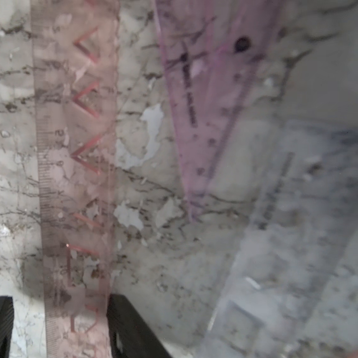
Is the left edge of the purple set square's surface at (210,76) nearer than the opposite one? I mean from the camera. yes
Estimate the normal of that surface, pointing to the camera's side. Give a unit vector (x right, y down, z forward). (0.30, 0.19, -0.93)
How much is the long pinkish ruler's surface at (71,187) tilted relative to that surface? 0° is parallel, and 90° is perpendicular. 0 deg
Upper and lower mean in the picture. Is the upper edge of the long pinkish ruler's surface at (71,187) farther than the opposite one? no
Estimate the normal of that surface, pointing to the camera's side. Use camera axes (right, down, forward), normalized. (0.31, 0.19, -0.93)
